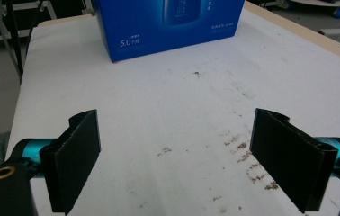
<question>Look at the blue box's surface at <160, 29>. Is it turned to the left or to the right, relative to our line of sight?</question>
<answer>To the right.</answer>
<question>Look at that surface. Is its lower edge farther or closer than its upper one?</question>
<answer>Farther.</answer>
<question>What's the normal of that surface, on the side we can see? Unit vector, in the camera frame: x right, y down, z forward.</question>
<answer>(0.40, 0.67, -0.63)</answer>
